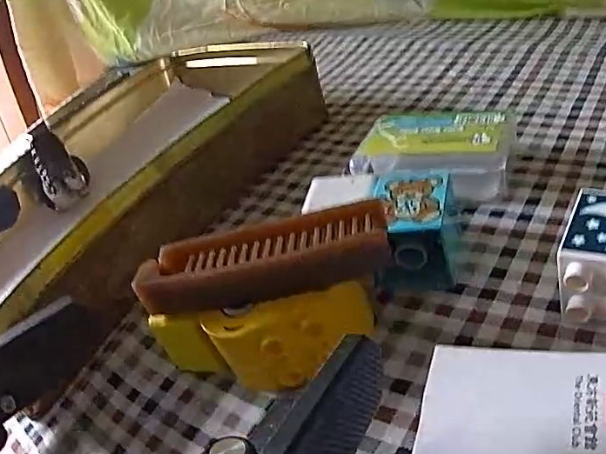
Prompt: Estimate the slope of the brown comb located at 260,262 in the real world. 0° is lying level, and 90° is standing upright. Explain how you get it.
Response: Ends: left 134,294; right 389,229
Axis, right to left (right, down, forward): x=-0.95, y=0.24, z=0.21
Up: x=-0.33, y=-0.77, z=-0.55
Result: 1°.

